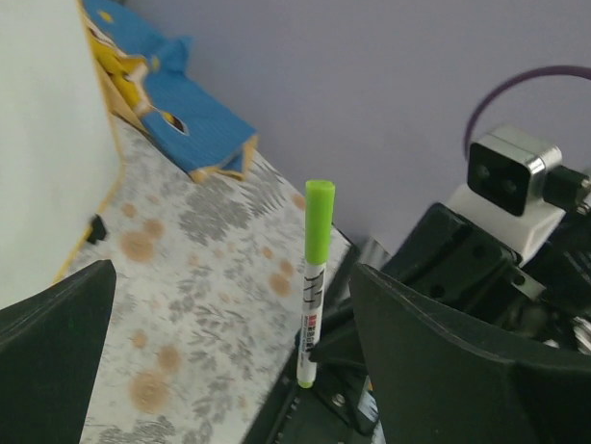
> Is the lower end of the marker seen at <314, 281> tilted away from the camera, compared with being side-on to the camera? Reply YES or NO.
YES
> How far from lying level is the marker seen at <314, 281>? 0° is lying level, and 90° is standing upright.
52 degrees
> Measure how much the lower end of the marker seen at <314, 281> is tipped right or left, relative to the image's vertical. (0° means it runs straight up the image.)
left by 5 degrees
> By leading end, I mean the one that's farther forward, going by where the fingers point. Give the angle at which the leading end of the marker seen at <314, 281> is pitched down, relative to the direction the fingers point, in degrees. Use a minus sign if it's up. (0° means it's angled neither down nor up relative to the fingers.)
-75
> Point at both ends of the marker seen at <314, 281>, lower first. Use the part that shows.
<303, 387> and <323, 180>
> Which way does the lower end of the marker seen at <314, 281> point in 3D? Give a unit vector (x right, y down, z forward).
[-0.04, 0.81, 0.58]
